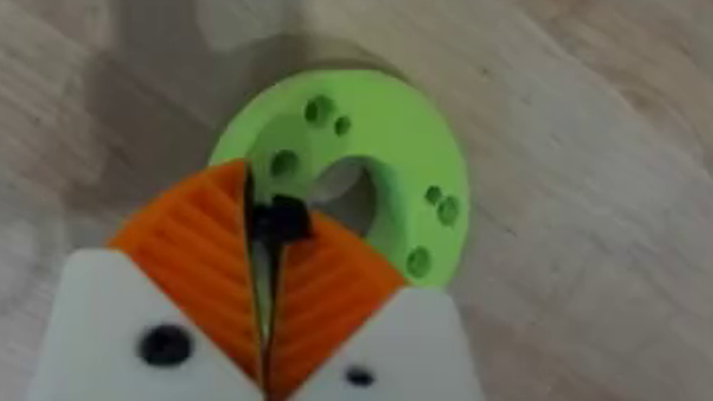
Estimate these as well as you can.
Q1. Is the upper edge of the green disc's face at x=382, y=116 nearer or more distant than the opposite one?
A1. Nearer.

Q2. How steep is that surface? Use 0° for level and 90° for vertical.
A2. 1 deg.

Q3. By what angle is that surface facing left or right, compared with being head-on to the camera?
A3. 22 deg right.

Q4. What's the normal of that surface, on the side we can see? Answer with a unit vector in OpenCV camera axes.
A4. (0.32, 0.34, -0.88)

